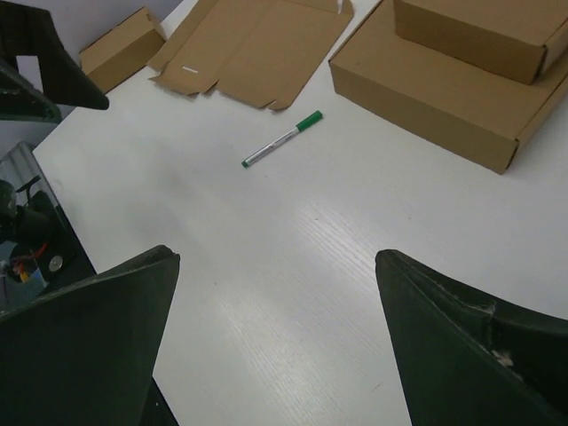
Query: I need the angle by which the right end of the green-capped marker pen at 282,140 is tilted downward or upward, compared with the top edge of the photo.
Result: Up by 34 degrees
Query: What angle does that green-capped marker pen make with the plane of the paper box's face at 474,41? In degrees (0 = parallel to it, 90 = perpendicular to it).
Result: 70 degrees
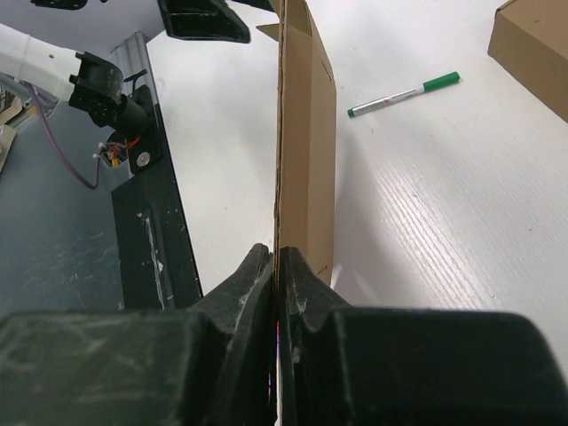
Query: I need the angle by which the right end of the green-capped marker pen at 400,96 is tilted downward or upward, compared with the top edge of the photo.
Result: Up by 19 degrees
